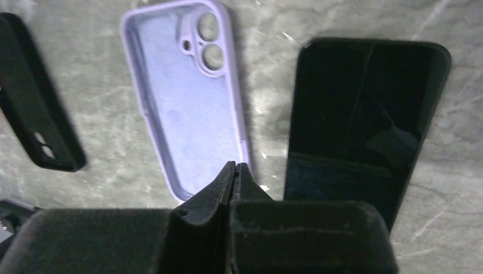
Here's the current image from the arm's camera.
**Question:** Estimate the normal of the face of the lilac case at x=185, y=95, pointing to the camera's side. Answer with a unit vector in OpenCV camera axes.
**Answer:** (-0.37, 0.42, -0.83)

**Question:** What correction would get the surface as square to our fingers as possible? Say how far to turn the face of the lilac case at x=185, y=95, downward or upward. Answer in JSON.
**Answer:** {"turn": "down", "degrees": 24}

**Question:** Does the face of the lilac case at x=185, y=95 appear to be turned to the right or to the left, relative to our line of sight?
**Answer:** Left

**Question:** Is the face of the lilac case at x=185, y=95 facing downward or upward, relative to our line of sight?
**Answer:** Down

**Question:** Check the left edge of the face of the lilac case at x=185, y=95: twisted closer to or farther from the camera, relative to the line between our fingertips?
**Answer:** Farther

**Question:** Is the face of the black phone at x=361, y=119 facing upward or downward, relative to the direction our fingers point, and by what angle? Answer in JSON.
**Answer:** {"direction": "up", "degrees": 23}

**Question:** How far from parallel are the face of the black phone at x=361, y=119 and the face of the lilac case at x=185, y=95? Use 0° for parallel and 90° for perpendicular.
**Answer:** 1°

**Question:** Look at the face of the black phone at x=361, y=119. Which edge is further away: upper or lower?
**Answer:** Lower

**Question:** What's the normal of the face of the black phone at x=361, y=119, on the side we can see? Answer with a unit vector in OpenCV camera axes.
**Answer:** (-0.38, 0.43, -0.82)

